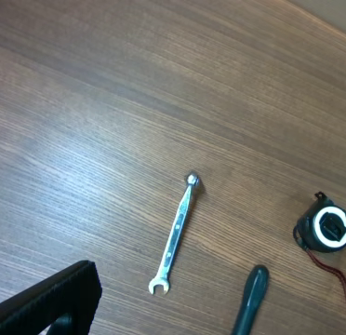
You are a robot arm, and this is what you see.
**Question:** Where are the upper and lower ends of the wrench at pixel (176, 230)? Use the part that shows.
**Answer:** (195, 172) and (156, 294)

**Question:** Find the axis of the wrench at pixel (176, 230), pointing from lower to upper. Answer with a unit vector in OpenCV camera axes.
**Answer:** x=0.31, y=-0.91, z=0.26

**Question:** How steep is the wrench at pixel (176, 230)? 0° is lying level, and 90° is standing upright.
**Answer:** 1°

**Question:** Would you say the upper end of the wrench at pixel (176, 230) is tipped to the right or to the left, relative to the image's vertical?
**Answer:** right

